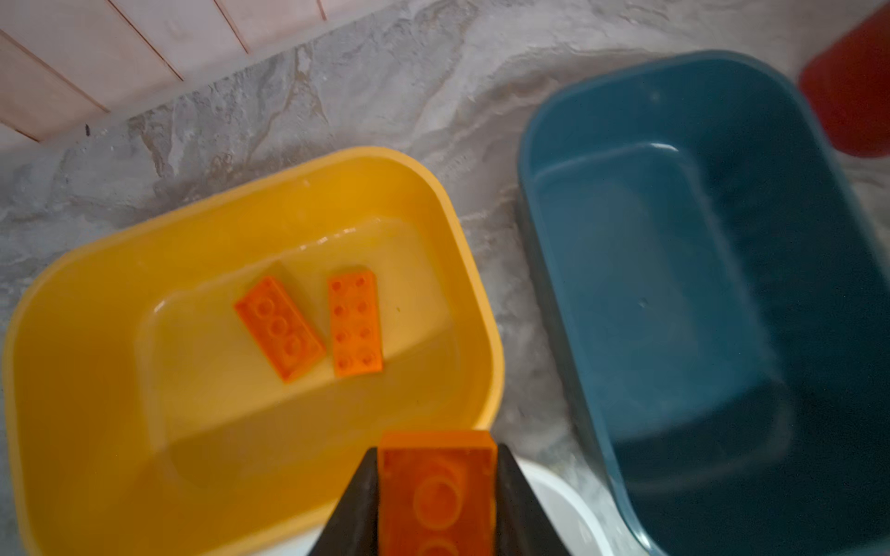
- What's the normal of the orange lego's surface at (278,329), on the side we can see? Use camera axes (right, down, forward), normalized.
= x=0.04, y=-0.23, z=-0.97
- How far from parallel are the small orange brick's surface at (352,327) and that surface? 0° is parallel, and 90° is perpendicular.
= 5 degrees
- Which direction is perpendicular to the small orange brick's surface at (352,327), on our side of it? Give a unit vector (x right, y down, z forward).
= x=-0.02, y=-0.17, z=-0.99
